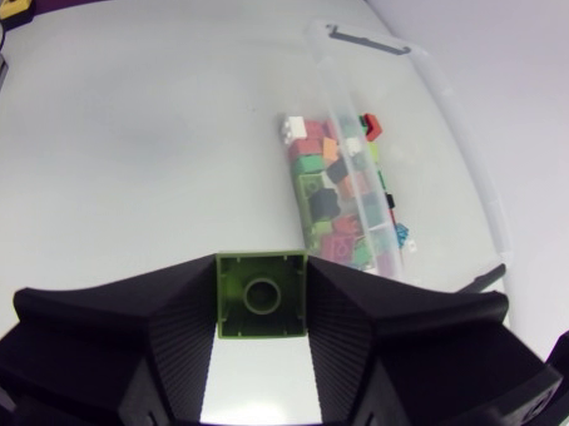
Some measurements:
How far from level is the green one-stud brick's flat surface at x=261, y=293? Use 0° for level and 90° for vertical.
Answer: 27°
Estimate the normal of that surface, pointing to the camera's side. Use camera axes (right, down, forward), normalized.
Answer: (0.05, 0.07, -1.00)
